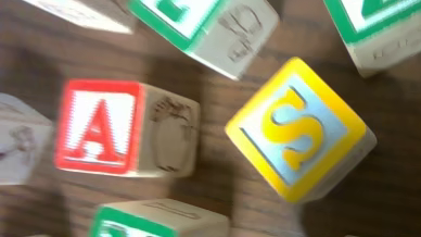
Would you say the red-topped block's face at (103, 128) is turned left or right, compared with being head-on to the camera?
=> left
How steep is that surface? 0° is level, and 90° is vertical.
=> 1°
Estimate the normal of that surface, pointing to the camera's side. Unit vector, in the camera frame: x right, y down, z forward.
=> (-0.53, -0.16, -0.83)
